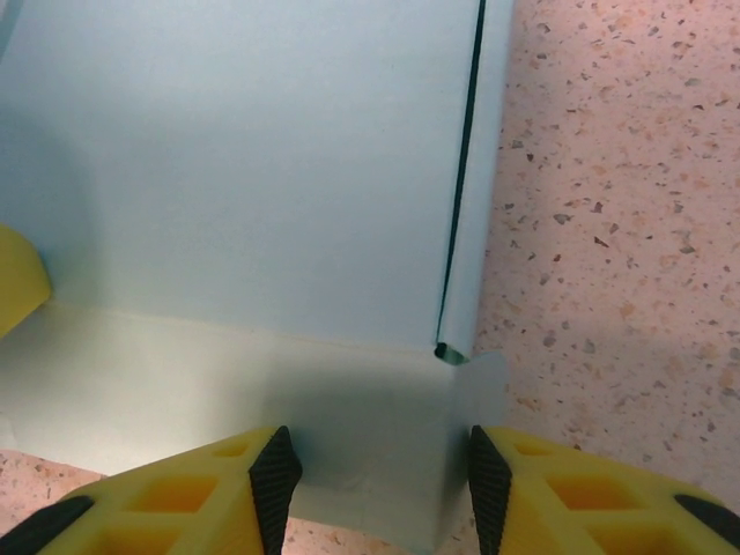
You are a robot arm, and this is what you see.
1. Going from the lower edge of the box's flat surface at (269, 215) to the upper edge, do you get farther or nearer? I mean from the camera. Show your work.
Normal (right, down, forward): x=-0.22, y=-0.20, z=-0.95
Result: farther
